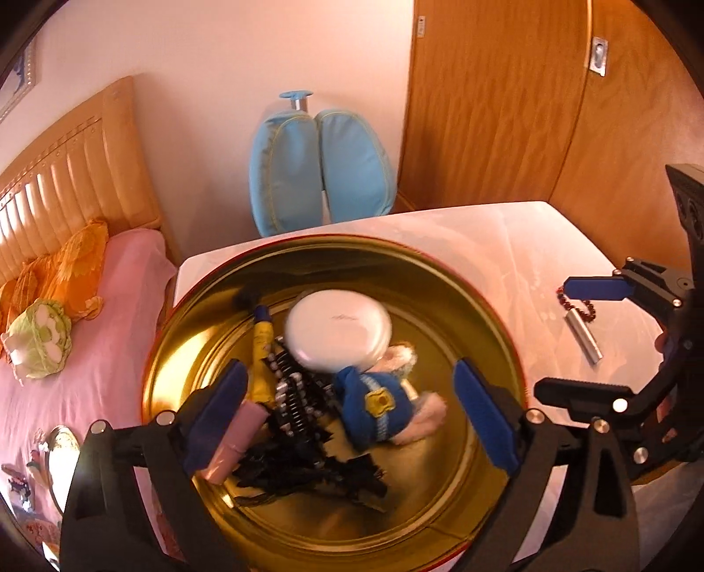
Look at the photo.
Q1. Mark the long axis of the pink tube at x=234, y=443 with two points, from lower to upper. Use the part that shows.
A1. x=211, y=483 and x=258, y=404

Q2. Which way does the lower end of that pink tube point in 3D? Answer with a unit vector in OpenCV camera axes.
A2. x=-0.48, y=0.78, z=-0.40

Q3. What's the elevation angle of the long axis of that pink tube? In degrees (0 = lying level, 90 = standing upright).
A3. 15 degrees

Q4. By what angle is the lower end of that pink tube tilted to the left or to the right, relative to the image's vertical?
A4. 31 degrees left

